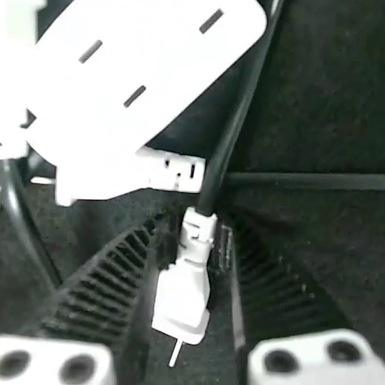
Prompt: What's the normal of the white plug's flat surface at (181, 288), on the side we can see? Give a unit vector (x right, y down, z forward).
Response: [-0.20, 0.35, -0.92]

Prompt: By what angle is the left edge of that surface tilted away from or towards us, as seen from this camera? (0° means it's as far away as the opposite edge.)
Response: away by 15 deg

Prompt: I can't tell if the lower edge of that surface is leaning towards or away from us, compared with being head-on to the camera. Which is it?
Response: away

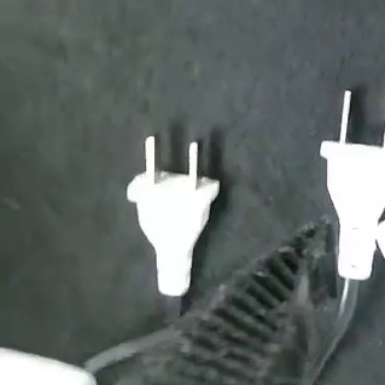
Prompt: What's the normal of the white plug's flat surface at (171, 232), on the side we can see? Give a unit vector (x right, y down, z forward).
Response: [-0.18, 0.55, -0.82]

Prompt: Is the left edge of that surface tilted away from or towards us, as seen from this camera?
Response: away

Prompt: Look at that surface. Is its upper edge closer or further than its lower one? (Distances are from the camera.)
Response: closer

